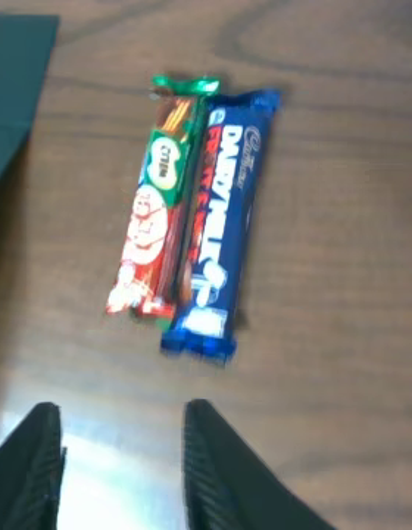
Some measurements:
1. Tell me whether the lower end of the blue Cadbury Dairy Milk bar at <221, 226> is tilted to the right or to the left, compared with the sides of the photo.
left
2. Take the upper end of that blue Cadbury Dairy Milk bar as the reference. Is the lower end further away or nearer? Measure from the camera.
nearer
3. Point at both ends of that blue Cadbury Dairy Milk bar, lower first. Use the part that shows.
<199, 358> and <244, 87>
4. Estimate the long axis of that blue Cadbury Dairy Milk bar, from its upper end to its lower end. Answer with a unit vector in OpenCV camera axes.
(-0.16, 0.98, -0.13)
